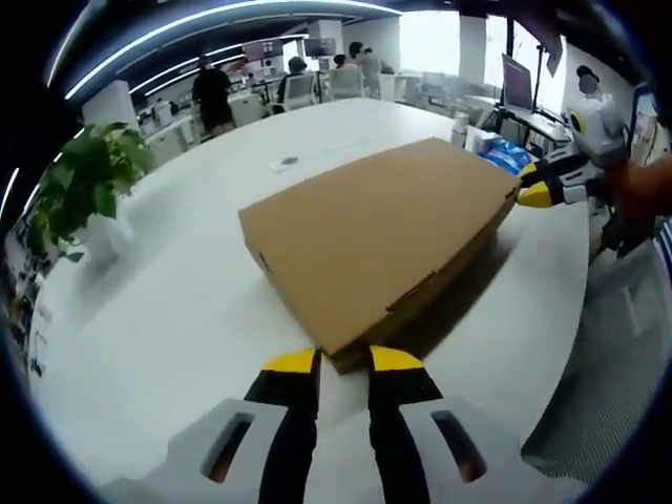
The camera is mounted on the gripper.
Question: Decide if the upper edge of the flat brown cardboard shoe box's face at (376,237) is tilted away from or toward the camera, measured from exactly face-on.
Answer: Away.

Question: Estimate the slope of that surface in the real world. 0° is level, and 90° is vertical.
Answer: 1°.

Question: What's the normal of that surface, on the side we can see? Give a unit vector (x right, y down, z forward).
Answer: (-0.08, -0.65, -0.76)

